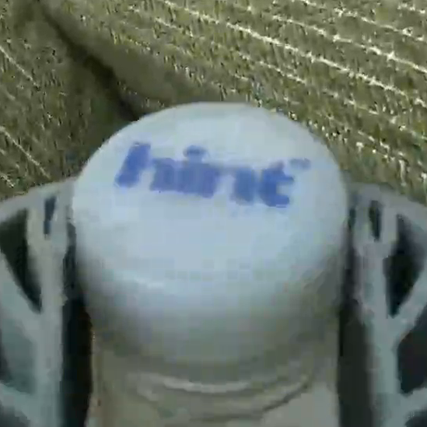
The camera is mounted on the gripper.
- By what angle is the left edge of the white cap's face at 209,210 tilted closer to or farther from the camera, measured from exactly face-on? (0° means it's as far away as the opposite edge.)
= 2° farther from the camera
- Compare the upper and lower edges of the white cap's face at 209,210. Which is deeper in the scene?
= the upper edge
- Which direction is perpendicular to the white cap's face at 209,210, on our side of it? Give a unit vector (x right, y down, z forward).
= x=-0.02, y=-0.48, z=-0.88
